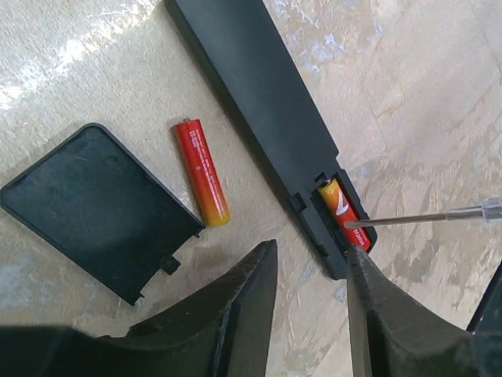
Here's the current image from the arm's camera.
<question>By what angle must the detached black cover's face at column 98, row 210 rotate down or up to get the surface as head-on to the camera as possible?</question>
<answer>turn it up by 5 degrees</answer>
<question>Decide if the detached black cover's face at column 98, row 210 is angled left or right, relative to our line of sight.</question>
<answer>right</answer>
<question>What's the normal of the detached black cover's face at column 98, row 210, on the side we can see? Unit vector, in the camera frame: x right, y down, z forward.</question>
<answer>[0.49, 0.04, -0.87]</answer>
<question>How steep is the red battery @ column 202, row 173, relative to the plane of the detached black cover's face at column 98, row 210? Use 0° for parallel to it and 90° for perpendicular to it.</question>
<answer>2 degrees</answer>
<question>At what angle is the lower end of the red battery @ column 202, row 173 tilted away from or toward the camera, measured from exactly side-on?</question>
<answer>away by 6 degrees</answer>
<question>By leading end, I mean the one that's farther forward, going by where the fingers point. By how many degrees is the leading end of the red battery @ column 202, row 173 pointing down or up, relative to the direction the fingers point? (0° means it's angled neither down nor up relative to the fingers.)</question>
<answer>up by 55 degrees</answer>
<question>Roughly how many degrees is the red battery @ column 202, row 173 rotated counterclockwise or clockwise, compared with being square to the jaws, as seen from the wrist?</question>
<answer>counterclockwise by 18 degrees</answer>
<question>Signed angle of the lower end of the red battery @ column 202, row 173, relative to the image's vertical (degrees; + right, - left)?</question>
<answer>18</answer>
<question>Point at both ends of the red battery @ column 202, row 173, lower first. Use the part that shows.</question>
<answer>column 219, row 225 and column 184, row 120</answer>
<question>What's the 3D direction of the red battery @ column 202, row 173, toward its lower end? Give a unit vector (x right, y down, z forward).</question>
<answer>[0.28, 0.94, 0.17]</answer>
